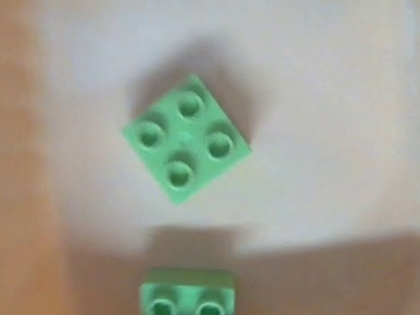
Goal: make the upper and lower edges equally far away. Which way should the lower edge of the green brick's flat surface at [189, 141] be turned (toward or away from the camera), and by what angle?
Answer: Turn it toward the camera by 4 deg.
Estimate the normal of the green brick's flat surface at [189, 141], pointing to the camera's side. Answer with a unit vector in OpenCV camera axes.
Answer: [0.01, 0.10, -1.00]
